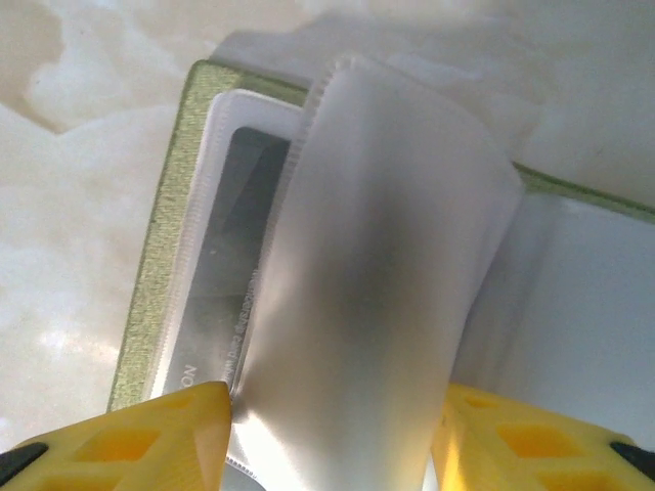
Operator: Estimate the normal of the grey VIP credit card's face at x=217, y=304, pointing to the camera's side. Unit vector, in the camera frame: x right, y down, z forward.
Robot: [-0.22, 0.15, -0.96]
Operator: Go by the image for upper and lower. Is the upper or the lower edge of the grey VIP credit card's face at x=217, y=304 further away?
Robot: Lower
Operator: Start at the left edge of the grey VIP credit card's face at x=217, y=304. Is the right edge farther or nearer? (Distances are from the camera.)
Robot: Nearer
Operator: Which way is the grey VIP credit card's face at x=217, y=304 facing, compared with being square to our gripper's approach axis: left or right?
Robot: Left
